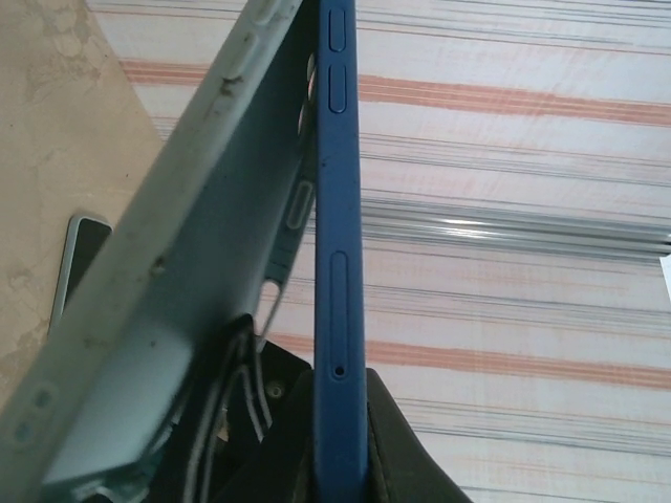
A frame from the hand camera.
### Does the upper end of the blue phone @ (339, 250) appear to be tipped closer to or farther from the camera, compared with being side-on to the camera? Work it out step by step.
Ends: upper (336, 0); lower (342, 502)
Axis, lower to upper (right, down, forward): [-0.01, -0.95, 0.31]
Result: farther

